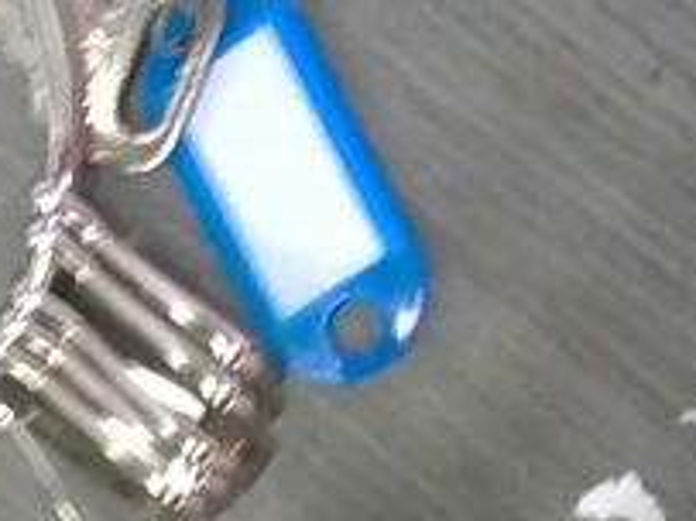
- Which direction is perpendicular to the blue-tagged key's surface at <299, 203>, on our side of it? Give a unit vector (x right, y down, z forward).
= x=-0.17, y=-0.05, z=-0.98
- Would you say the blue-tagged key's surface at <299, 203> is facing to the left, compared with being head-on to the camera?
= yes
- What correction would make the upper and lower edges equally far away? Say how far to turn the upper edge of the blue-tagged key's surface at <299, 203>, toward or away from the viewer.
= turn it 5 deg toward the viewer
